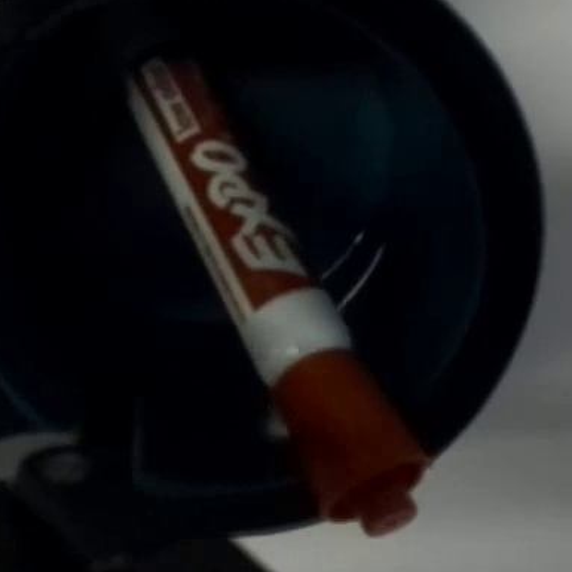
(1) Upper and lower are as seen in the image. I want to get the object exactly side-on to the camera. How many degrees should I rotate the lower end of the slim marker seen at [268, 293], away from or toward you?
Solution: Turn it away from me by 30°
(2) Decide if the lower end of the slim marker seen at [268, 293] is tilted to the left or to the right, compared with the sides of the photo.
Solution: Right
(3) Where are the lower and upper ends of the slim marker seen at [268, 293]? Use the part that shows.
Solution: [391, 531] and [149, 62]
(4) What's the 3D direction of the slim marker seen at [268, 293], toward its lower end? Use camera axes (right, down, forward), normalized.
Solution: [0.41, 0.78, -0.47]
